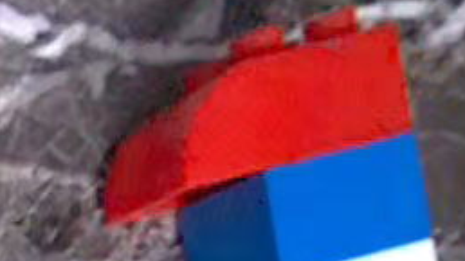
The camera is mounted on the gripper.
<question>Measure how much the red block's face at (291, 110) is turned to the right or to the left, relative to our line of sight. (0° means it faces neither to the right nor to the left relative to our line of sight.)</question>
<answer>34 degrees right</answer>
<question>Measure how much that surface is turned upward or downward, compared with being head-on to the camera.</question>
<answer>17 degrees up</answer>
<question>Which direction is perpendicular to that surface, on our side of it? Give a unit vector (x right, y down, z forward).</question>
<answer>[0.51, -0.25, -0.82]</answer>
